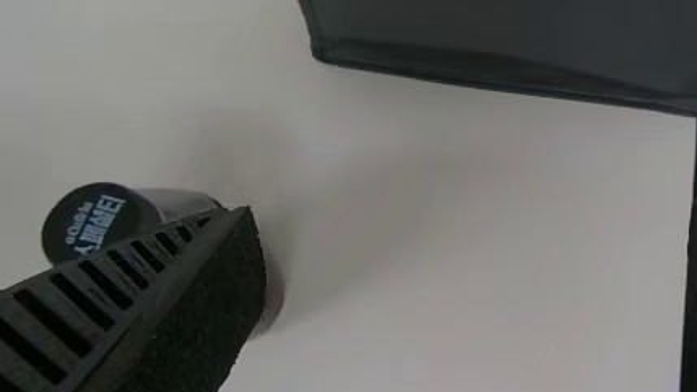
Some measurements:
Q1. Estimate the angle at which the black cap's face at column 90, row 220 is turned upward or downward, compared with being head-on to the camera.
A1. up by 19°

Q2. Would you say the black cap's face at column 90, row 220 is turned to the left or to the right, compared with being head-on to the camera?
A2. left

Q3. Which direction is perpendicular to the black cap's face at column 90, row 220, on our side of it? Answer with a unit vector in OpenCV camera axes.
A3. (-0.16, -0.32, -0.93)

